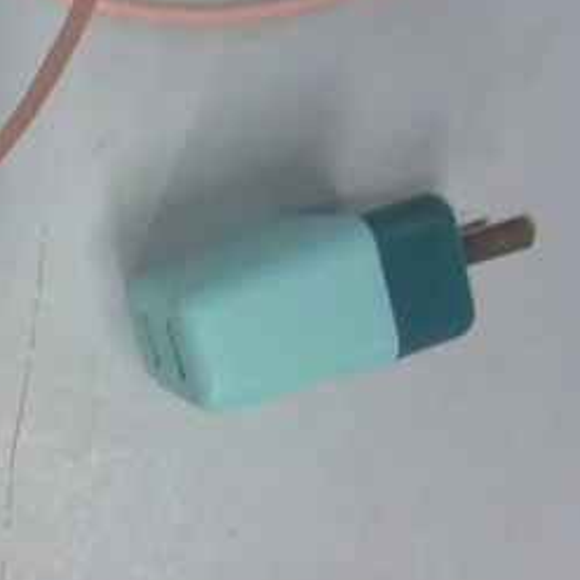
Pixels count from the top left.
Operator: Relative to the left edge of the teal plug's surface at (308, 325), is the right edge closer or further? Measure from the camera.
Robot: further
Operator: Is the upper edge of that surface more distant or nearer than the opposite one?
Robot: nearer
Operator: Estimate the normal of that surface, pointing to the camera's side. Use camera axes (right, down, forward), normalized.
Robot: [0.24, 0.14, -0.96]
